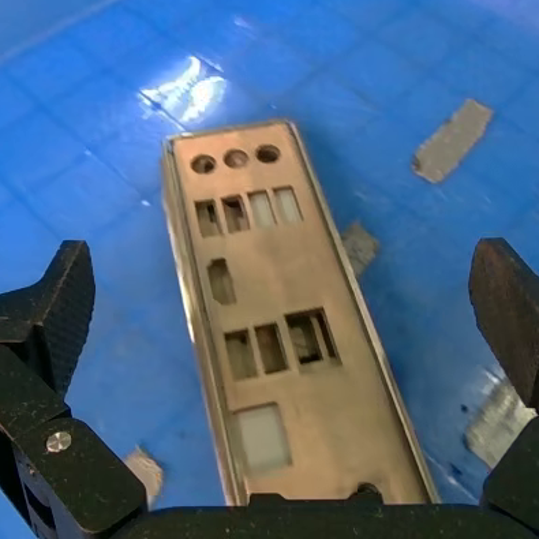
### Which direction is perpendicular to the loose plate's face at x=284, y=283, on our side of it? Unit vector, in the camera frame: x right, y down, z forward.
x=0.03, y=-0.48, z=-0.88

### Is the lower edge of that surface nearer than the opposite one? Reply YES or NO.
YES

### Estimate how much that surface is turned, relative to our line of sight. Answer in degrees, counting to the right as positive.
4

